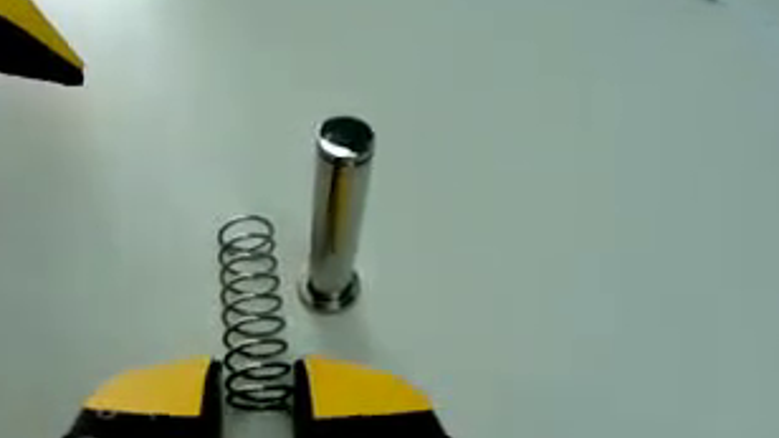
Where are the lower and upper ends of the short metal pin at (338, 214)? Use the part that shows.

(328, 311) and (346, 117)

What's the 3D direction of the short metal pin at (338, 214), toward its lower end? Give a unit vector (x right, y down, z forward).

x=-0.12, y=0.60, z=0.79

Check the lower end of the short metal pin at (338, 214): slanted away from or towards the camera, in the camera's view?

away

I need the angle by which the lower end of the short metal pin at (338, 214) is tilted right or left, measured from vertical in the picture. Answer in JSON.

{"direction": "left", "degrees": 5}

